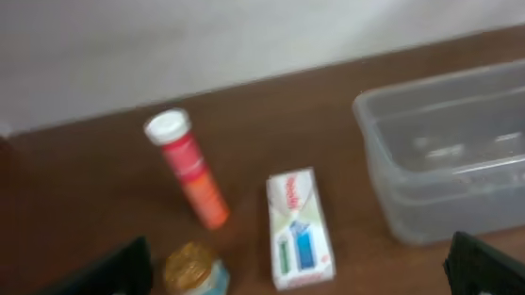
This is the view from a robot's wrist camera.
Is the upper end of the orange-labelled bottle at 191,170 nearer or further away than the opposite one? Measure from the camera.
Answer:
Nearer
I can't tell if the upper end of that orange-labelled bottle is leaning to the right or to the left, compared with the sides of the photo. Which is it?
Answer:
To the left
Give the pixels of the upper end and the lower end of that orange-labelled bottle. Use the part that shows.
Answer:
160,113 and 220,226
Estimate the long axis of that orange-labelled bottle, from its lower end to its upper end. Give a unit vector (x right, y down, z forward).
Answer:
[-0.21, -0.73, -0.65]
